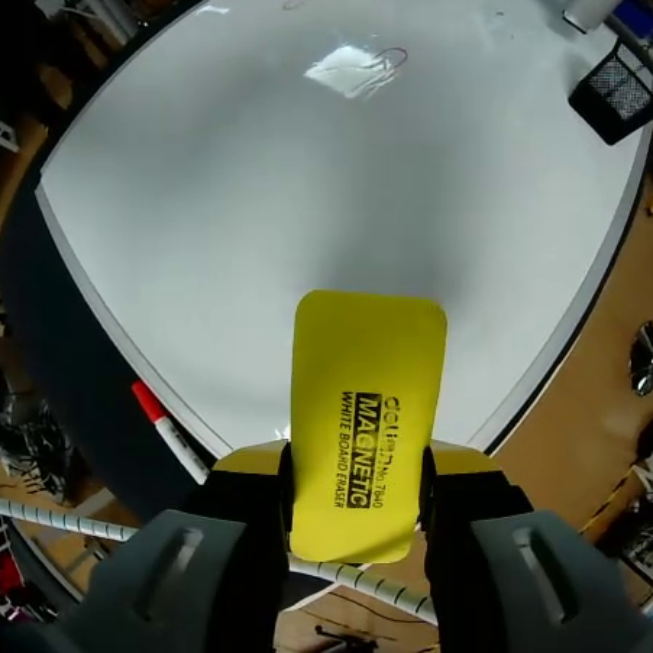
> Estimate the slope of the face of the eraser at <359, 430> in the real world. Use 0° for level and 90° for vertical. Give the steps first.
Normal (right, down, forward): x=-0.03, y=0.02, z=-1.00
Up: x=-0.09, y=0.04, z=-1.00
Result: 4°
